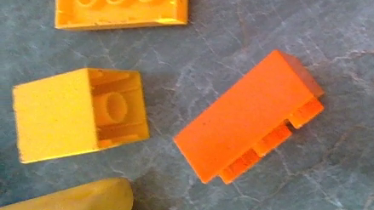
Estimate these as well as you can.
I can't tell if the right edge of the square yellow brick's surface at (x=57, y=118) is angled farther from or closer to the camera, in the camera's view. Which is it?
closer
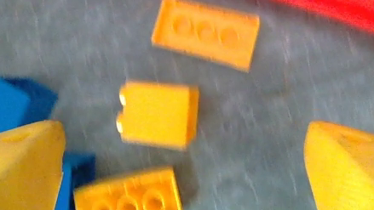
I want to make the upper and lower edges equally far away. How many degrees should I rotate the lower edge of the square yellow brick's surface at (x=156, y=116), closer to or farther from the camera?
turn it 7 degrees closer to the camera
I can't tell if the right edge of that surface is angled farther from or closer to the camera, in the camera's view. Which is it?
closer
